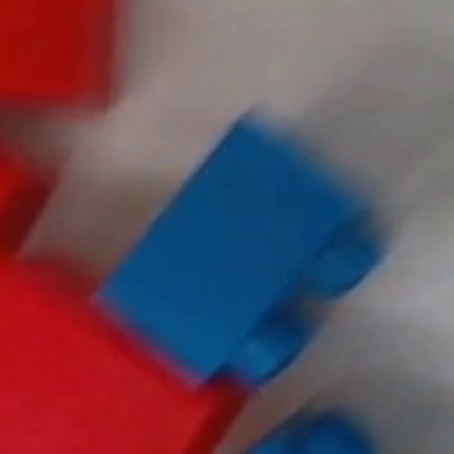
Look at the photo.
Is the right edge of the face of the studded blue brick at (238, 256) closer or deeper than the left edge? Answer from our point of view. Closer.
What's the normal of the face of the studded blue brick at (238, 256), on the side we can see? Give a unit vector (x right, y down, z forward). [-0.19, -0.02, -0.98]
